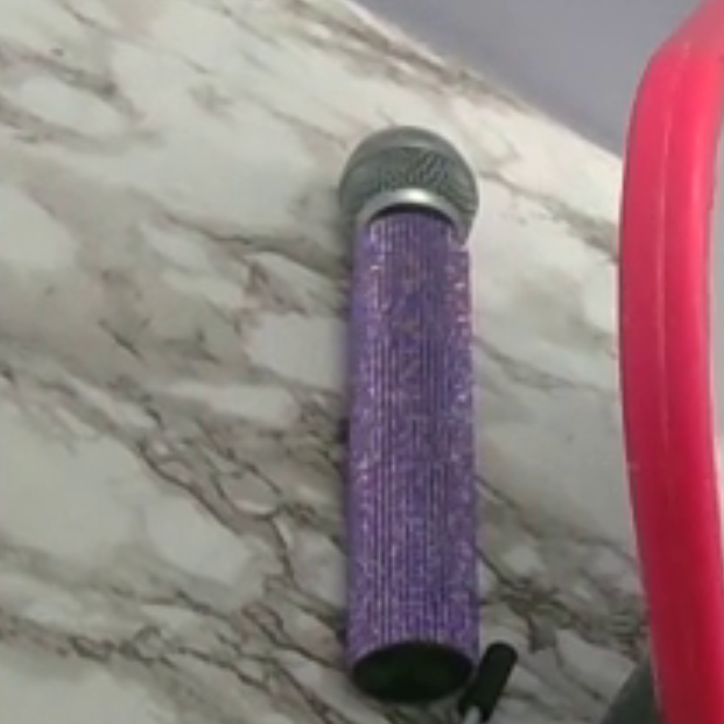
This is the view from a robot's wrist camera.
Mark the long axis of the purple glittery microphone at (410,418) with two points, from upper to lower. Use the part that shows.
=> (411,127) and (411,702)
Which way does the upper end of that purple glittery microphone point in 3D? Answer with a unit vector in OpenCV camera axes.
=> (0.03, -0.72, 0.70)
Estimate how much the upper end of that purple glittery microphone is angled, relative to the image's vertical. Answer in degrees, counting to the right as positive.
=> 0
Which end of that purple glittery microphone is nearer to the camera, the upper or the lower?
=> lower
